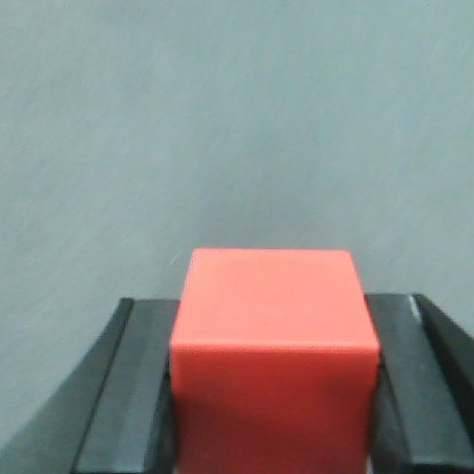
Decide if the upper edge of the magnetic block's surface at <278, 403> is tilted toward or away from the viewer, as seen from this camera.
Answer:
Toward
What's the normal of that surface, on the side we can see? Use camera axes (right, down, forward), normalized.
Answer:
x=-0.05, y=0.46, z=-0.89
